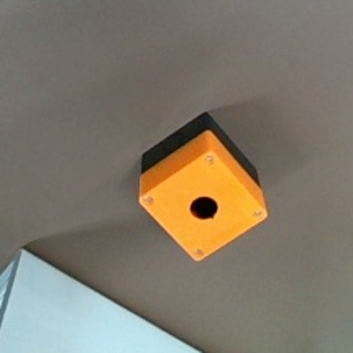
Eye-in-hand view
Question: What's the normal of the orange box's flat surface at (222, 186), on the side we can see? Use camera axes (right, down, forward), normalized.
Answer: x=0.01, y=0.55, z=-0.83

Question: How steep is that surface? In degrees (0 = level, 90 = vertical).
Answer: 1 degree.

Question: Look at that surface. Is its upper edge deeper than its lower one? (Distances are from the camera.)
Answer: No.

